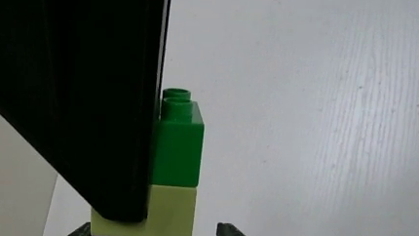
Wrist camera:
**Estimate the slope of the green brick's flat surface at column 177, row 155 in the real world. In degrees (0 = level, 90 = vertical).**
51°

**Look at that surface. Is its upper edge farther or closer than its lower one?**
closer

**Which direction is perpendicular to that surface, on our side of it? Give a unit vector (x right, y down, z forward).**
(0.20, 0.16, -0.97)

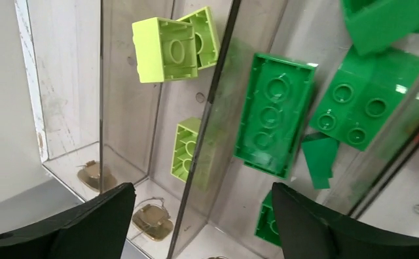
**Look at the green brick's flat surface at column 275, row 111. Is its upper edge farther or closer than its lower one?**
closer

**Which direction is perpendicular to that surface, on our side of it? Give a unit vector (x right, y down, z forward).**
(-0.46, 0.30, -0.83)

